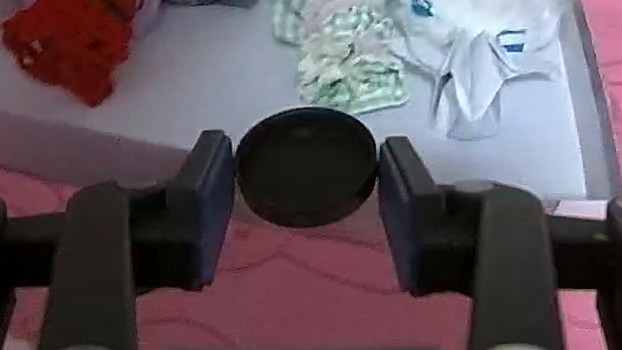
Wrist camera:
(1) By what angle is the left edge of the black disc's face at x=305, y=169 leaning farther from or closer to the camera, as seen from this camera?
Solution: 7 degrees farther from the camera
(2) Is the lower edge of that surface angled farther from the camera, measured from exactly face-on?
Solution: Nope
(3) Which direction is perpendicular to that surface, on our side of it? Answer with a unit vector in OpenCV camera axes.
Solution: x=-0.09, y=-0.49, z=-0.87
